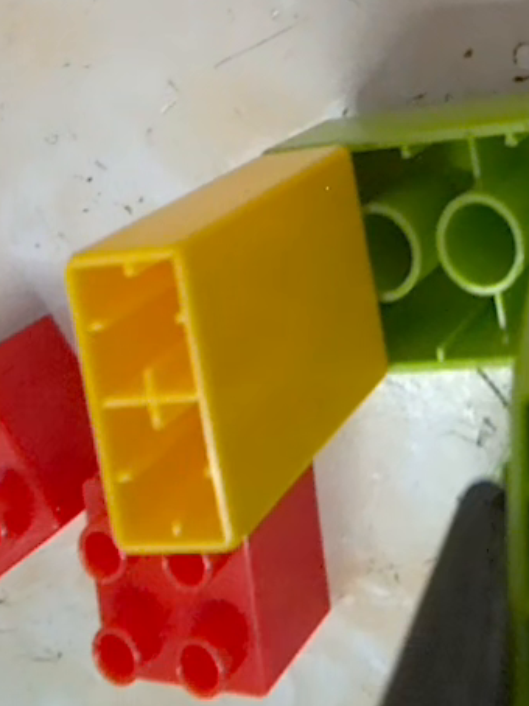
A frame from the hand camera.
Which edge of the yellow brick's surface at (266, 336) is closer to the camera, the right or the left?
left

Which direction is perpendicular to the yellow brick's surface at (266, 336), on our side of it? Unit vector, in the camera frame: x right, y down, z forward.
[0.82, -0.03, -0.57]

